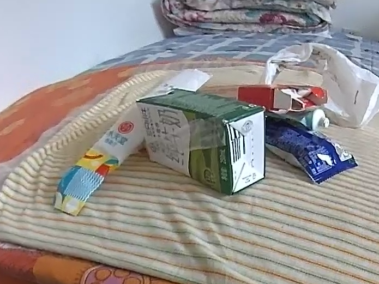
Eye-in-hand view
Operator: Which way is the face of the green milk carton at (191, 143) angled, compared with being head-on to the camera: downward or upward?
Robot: downward
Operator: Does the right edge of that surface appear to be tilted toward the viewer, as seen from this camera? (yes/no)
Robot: yes
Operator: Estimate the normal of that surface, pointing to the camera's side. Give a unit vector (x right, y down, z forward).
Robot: (-0.77, 0.33, -0.55)
